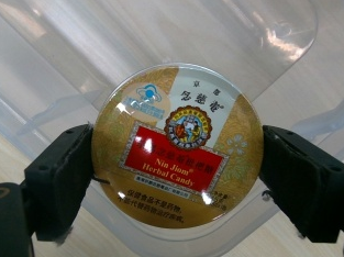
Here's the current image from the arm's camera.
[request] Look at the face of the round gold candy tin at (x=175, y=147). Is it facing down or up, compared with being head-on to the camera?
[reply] Down.
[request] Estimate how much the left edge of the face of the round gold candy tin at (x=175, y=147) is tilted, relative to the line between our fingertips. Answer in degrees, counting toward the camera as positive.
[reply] 0
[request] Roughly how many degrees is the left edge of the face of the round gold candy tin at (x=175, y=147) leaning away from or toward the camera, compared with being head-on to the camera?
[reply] 5 degrees toward.
